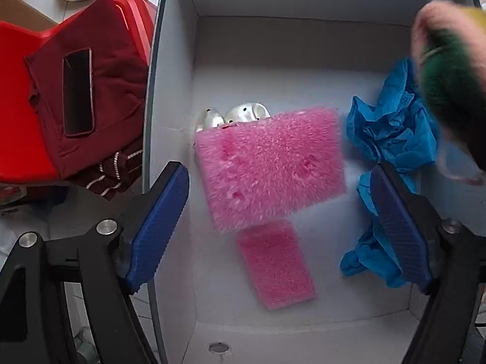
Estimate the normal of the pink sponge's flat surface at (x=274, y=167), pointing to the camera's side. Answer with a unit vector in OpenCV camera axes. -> [-0.02, 0.02, -1.00]
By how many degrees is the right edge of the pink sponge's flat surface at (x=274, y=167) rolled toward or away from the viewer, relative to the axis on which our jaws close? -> 5 degrees away
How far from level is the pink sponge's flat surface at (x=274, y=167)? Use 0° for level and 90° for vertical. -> 7 degrees
